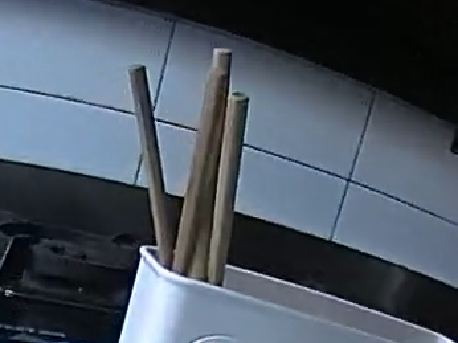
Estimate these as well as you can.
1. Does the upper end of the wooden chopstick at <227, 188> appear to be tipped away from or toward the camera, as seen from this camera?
toward the camera
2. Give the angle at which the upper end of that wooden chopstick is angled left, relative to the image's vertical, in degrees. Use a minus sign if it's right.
-7
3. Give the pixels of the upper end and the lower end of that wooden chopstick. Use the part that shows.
<238, 92> and <214, 284>
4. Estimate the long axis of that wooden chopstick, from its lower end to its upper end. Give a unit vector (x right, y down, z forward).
[0.13, -0.90, -0.42]
